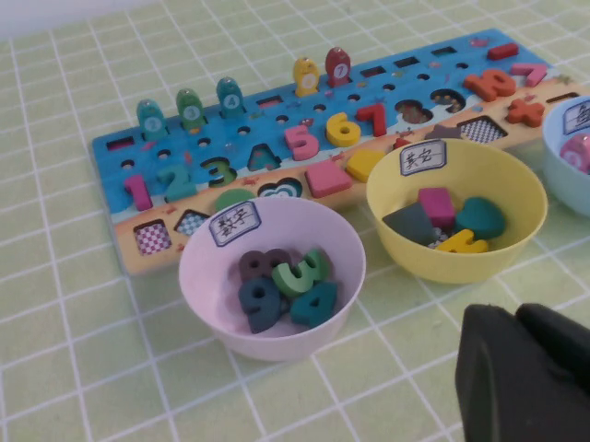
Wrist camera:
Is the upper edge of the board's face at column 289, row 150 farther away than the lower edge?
yep
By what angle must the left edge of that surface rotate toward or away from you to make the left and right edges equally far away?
turn it 7° toward me
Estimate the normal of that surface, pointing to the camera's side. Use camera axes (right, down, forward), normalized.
x=-0.07, y=-0.69, z=-0.72
